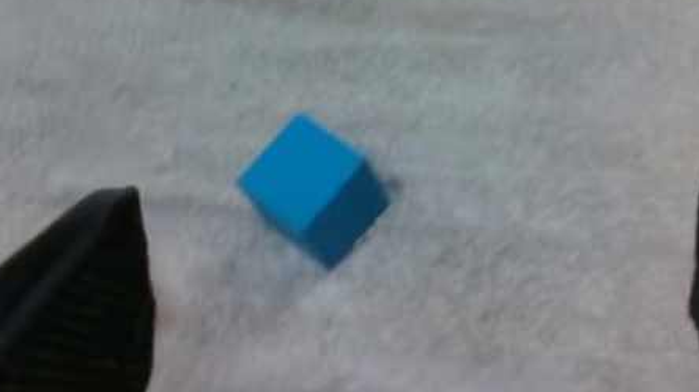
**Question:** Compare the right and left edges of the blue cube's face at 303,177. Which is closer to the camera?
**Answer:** Right

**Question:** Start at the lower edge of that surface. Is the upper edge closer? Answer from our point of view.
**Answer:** No

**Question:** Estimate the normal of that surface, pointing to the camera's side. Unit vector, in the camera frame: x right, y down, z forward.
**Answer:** [-0.28, -0.43, -0.86]

